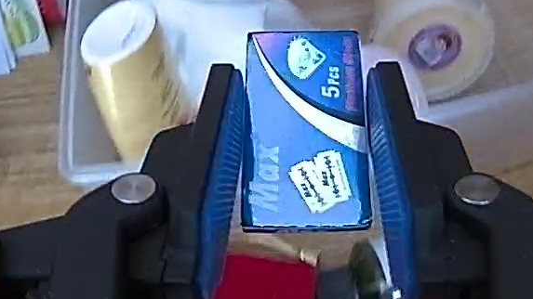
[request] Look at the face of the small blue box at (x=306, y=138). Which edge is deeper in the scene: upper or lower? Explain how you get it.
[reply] Normal (right, down, forward): (-0.08, -0.28, -0.96)
Result: Upper
